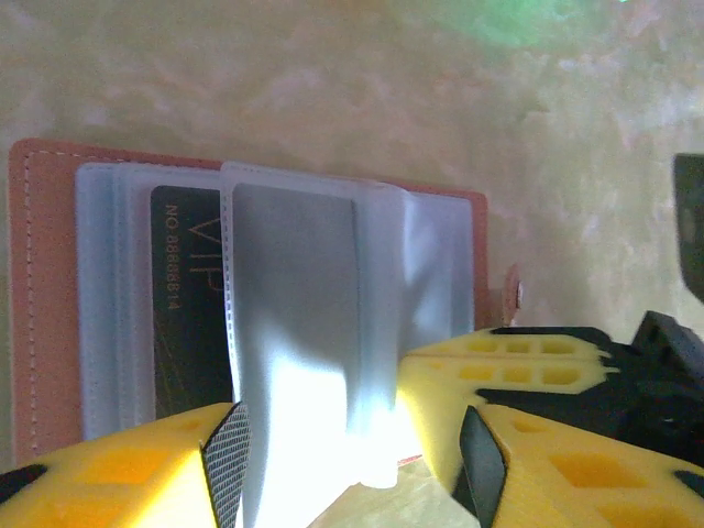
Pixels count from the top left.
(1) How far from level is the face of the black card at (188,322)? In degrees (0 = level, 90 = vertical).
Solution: 10°
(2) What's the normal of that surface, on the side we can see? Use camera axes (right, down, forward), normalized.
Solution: x=0.41, y=0.00, z=-0.91
